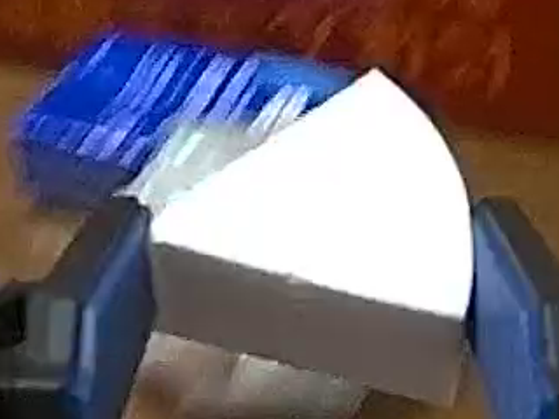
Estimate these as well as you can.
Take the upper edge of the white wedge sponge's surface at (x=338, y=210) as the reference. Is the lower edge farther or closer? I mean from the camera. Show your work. Normal (right, down, forward): (-0.05, -0.63, -0.78)
Result: Closer.
